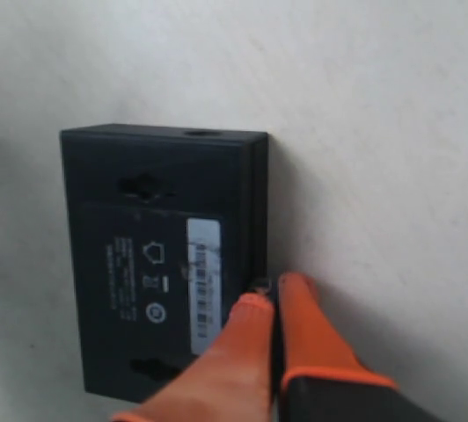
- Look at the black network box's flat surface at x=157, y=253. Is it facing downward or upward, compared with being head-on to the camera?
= Down.
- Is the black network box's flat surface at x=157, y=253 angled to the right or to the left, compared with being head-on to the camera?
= Left.
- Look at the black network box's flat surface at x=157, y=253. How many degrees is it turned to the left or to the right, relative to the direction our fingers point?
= 12° left.
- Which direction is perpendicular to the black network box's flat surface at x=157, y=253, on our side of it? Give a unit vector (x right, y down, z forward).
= (-0.29, 0.27, -0.92)
